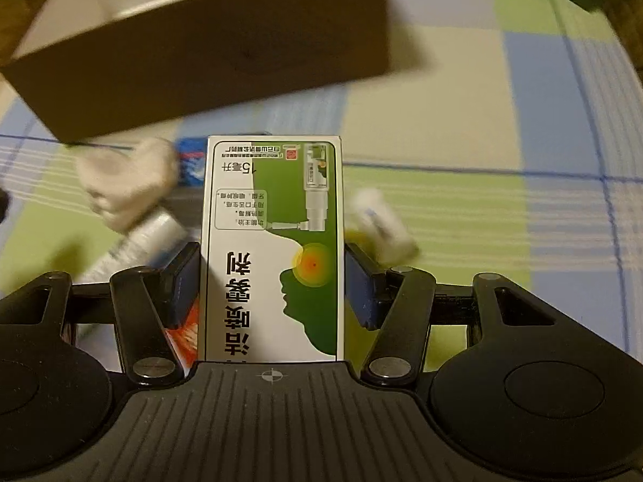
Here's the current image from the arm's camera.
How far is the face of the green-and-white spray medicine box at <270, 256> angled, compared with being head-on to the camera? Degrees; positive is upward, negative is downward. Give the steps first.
Normal (right, down, forward): [0.08, -0.18, -0.98]
Result: 8
